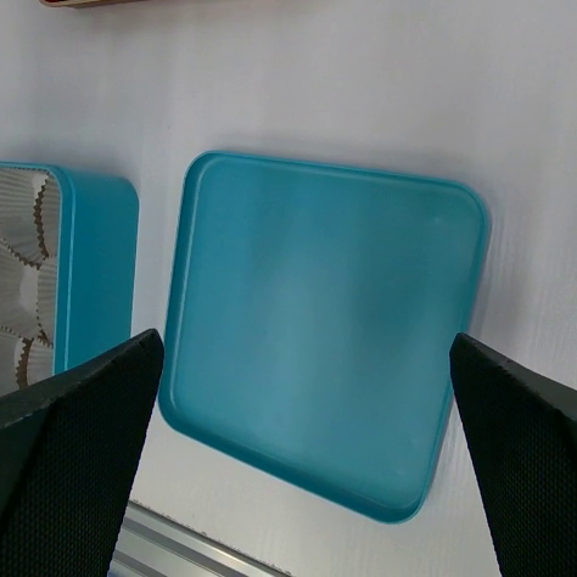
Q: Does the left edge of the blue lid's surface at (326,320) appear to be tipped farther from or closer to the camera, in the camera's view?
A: Farther.
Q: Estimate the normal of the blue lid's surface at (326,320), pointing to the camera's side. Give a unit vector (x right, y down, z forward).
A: (-0.47, 0.06, -0.88)
